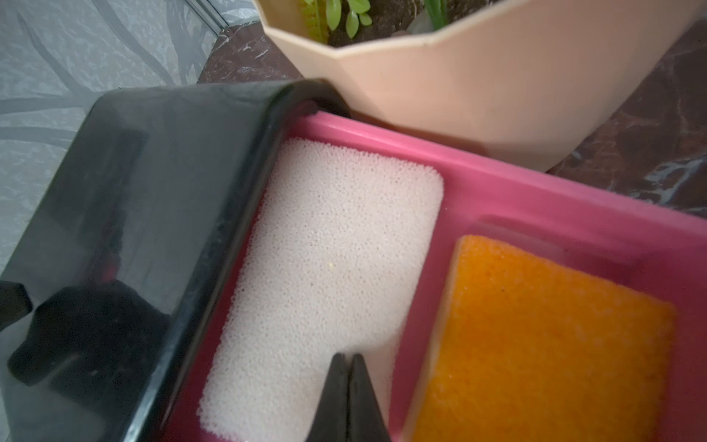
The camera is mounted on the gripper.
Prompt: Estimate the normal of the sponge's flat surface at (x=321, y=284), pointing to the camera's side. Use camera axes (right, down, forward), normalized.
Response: x=-0.05, y=-0.23, z=-0.97

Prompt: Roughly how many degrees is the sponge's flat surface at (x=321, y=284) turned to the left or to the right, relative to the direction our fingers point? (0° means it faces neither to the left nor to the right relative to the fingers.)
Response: left by 6°

